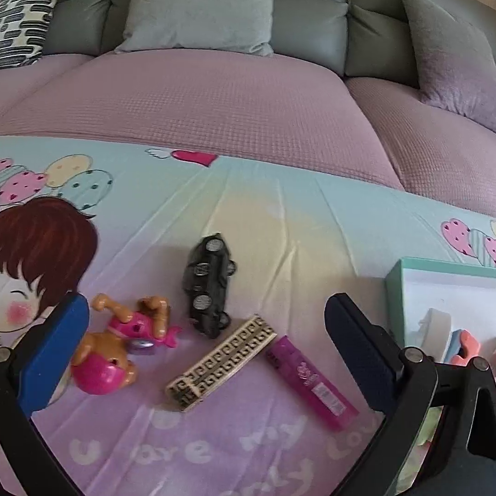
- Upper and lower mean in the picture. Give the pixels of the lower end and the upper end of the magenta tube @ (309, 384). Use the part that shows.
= (347, 423) and (271, 343)
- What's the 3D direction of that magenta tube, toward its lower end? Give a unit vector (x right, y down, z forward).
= [0.65, 0.66, -0.38]
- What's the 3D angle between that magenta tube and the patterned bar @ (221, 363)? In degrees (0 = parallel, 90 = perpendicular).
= 84 degrees
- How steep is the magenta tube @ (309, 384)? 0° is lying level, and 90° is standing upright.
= 0 degrees
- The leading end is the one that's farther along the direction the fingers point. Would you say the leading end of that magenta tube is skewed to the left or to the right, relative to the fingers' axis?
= to the left
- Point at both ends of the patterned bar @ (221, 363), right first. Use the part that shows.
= (266, 321) and (173, 401)
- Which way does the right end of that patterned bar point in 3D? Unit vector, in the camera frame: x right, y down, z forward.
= [0.68, -0.56, 0.48]
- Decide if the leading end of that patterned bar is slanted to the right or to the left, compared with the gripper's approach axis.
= to the right
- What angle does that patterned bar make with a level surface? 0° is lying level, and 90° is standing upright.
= 1 degree
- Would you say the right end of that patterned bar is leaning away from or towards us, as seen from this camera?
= away from us
